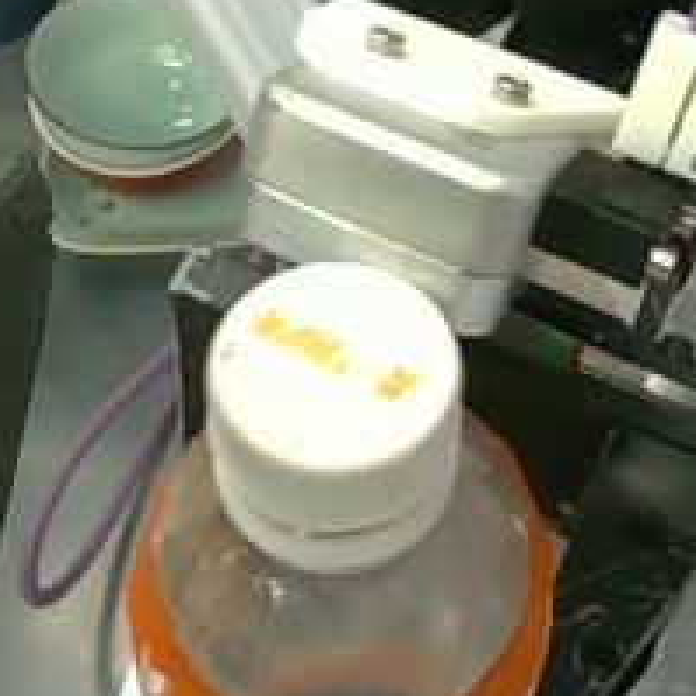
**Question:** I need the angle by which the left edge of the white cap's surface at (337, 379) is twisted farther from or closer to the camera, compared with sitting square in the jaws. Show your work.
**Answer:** Normal (right, down, forward): (-0.04, -0.50, -0.87)
Line between the fingertips: (1.00, 0.00, -0.04)
Result: 0°

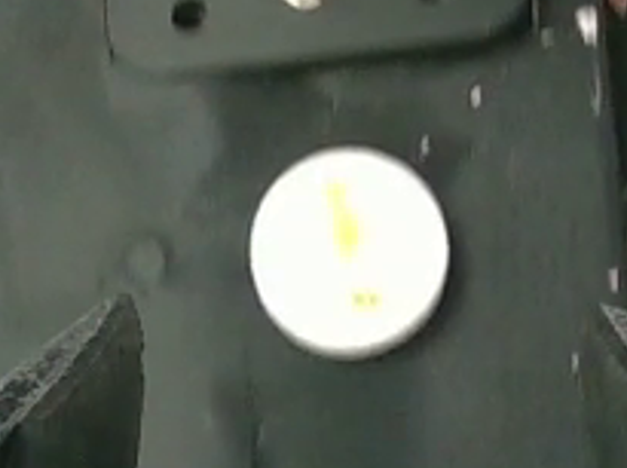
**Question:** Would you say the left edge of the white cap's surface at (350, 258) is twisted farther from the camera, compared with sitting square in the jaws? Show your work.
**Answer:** Normal (right, down, forward): (-0.22, -0.10, -0.97)
Line between the fingertips: (1.00, -0.01, -0.05)
Result: Yes

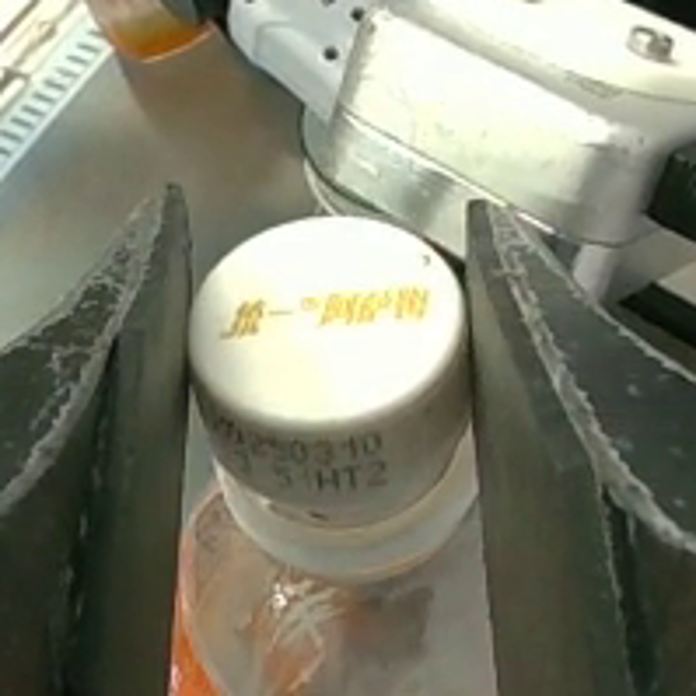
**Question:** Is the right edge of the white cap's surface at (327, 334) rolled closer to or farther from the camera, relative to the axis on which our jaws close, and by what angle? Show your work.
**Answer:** Normal (right, down, forward): (-0.12, -0.56, -0.82)
Line between the fingertips: (1.00, -0.01, 0.00)
Result: Closer by 7°

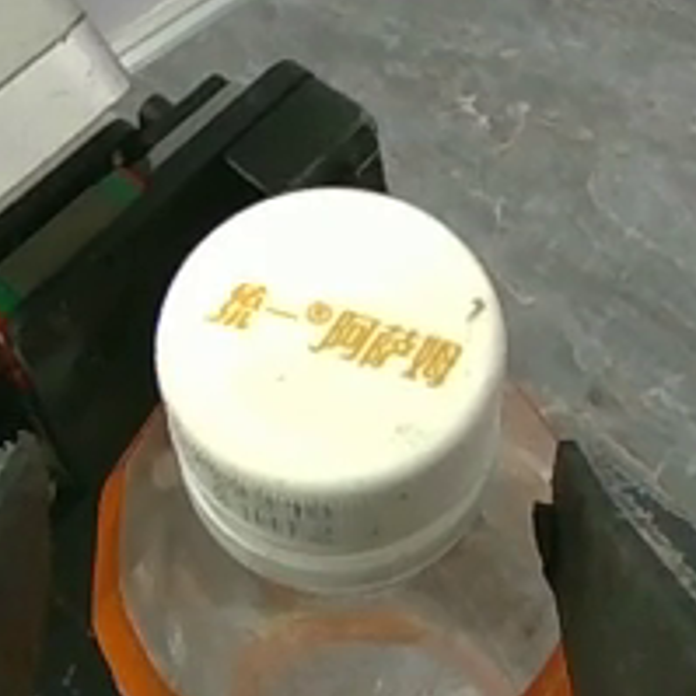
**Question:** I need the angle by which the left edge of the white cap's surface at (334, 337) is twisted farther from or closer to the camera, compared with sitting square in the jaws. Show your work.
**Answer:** Normal (right, down, forward): (-0.06, -0.42, -0.90)
Line between the fingertips: (1.00, -0.01, 0.03)
Result: Farther by 5°

